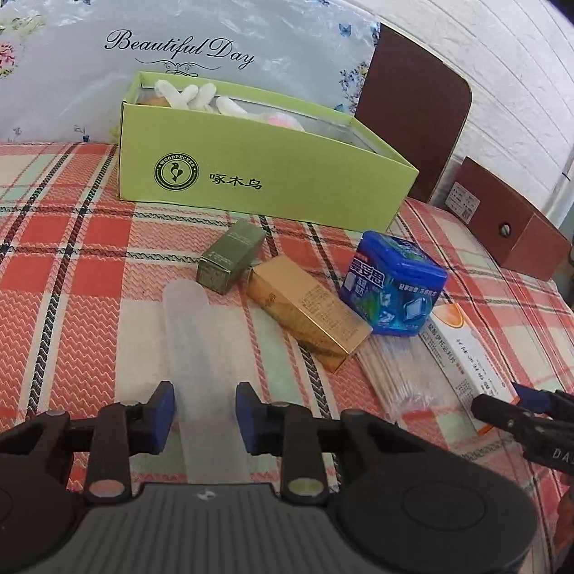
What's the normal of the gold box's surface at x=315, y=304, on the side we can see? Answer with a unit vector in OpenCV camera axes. (0.26, -0.66, -0.70)
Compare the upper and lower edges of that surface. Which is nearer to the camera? lower
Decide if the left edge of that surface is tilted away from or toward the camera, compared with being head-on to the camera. toward
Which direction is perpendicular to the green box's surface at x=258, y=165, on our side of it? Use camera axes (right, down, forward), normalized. (0.24, 0.73, -0.64)
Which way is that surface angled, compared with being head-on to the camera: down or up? down
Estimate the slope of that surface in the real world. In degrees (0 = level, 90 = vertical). 89°
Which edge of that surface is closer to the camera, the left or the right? left
